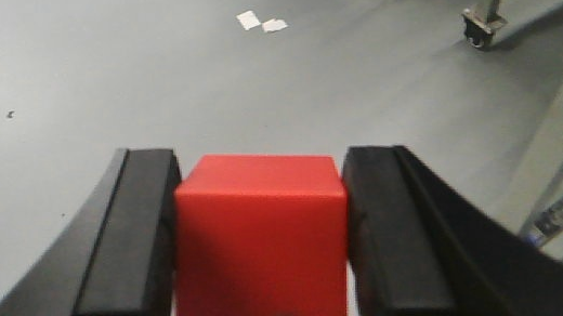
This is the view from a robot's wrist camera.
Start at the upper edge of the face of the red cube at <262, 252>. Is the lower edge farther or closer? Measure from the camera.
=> farther
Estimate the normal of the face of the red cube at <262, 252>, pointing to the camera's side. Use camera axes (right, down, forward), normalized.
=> x=0.02, y=0.41, z=-0.91
